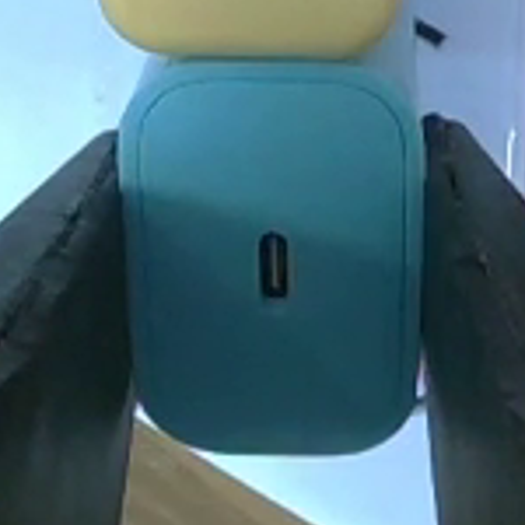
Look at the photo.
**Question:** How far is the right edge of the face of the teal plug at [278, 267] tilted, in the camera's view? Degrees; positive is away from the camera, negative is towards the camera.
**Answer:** -5

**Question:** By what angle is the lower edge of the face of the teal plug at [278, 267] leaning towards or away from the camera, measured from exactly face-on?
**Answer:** 31° away from the camera.

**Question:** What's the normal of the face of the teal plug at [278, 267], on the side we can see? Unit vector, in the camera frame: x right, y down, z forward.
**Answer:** [-0.09, 0.52, -0.85]

